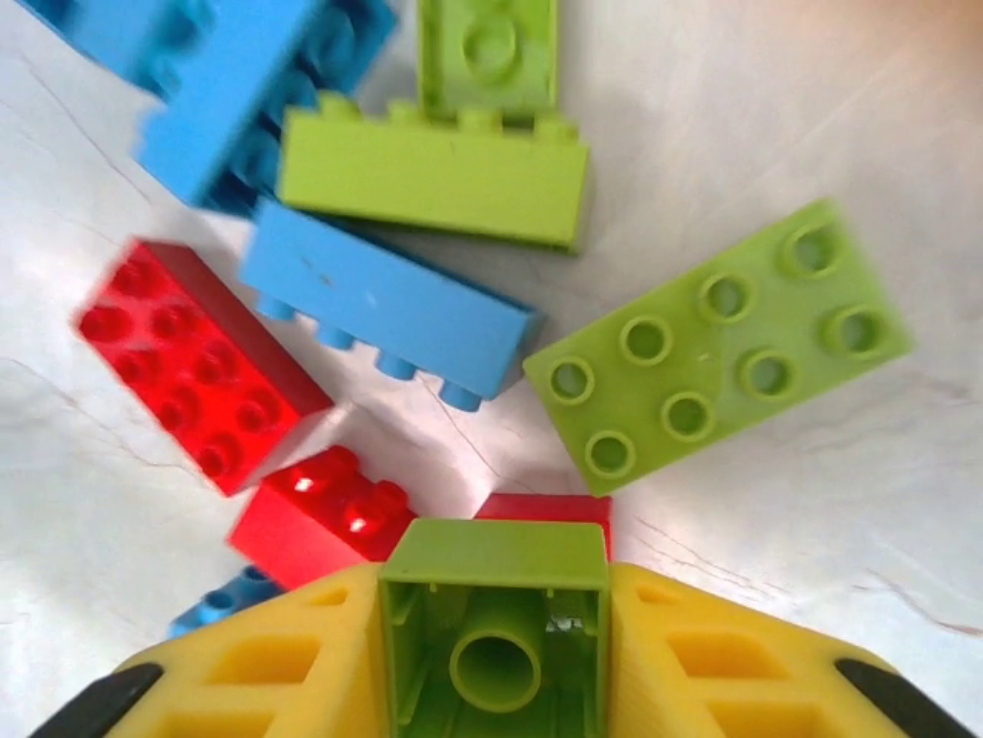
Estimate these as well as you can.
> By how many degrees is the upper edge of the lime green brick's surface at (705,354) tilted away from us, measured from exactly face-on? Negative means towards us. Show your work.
Normal (right, down, forward): [-0.22, 0.07, -0.97]
Result: -3
